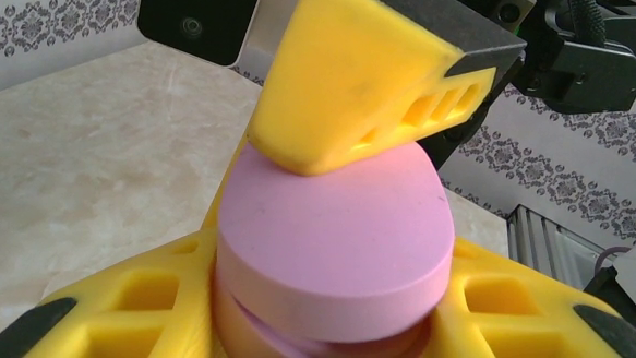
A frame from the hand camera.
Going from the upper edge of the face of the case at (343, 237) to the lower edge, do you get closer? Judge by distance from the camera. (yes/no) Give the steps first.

Normal (right, down, forward): (0.10, -0.79, -0.60)
Result: Yes

